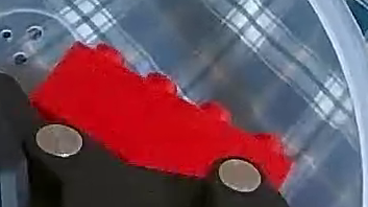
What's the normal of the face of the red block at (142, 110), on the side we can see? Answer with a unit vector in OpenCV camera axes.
(0.24, -0.58, -0.78)
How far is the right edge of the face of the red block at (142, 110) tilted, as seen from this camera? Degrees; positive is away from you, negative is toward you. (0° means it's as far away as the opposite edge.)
14
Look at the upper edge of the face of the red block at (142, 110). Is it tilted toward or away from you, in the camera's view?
Away
